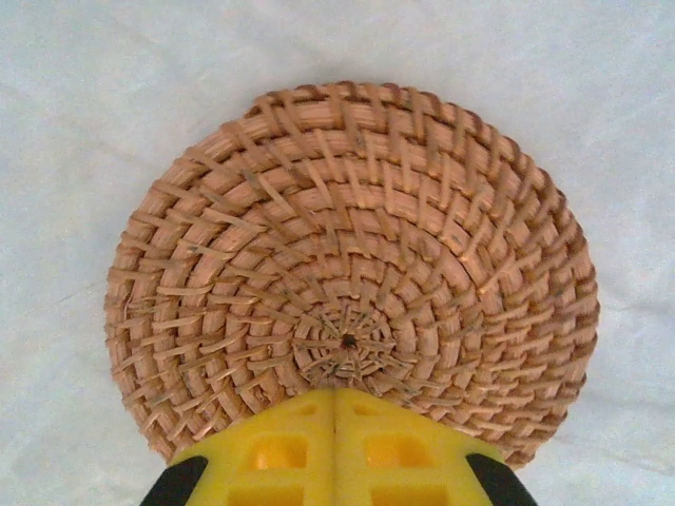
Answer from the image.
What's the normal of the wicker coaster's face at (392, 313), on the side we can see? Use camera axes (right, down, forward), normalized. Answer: [0.02, 0.29, -0.96]
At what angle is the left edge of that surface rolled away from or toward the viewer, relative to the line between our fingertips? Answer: 0°.
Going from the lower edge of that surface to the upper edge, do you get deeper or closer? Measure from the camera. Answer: Closer.
